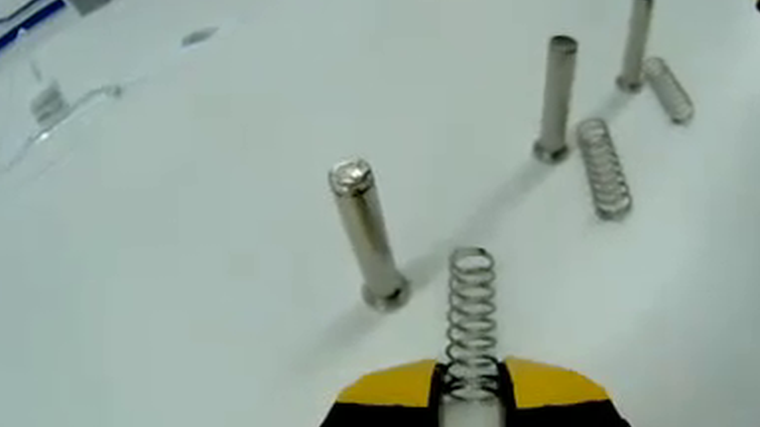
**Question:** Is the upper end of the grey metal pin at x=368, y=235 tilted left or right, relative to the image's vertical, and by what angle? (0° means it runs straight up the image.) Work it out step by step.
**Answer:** Ends: upper x=348, y=160; lower x=391, y=310
Result: left by 16°

